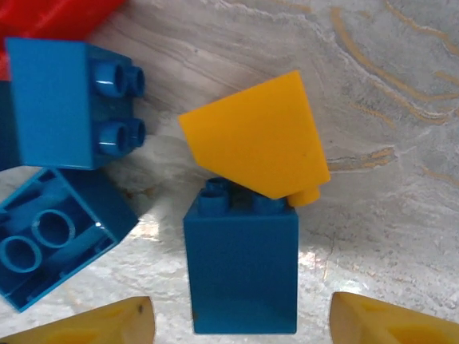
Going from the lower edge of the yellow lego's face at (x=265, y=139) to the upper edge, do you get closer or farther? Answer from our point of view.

closer

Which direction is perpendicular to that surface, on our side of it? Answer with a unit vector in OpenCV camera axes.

x=-0.09, y=0.25, z=-0.96

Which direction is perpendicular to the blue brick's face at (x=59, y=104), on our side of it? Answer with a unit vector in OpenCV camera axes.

x=-0.04, y=0.22, z=-0.98

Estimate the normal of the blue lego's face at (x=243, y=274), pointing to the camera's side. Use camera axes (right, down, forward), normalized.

x=-0.07, y=0.20, z=-0.98

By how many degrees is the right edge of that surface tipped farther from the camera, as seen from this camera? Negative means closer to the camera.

-2

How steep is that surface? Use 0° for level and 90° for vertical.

1°

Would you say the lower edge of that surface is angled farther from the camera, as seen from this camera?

yes

